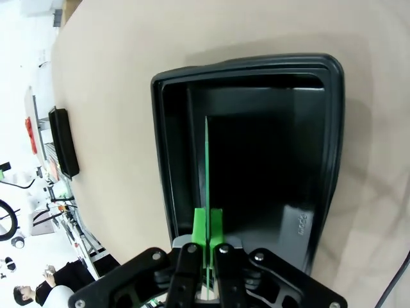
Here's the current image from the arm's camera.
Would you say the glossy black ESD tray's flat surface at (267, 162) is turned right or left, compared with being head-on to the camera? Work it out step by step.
Normal (right, down, forward): (-0.66, 0.26, -0.70)
Result: Left.
